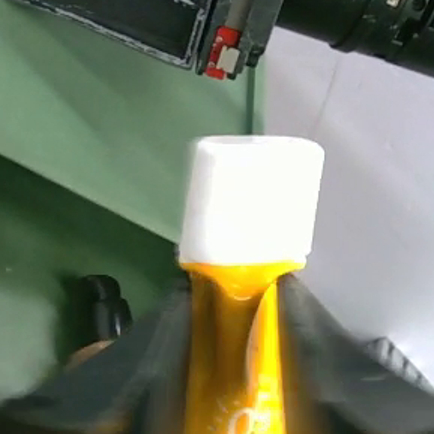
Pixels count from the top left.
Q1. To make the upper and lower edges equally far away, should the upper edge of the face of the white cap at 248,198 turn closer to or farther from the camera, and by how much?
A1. Turn it closer to the camera by 1°

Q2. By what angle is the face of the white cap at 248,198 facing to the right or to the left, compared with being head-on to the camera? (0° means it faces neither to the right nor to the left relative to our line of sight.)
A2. Right by 9°

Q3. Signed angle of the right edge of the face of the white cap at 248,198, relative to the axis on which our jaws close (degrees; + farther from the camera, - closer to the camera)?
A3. 8

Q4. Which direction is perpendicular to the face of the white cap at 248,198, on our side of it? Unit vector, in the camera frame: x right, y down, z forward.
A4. x=0.10, y=0.01, z=-0.99

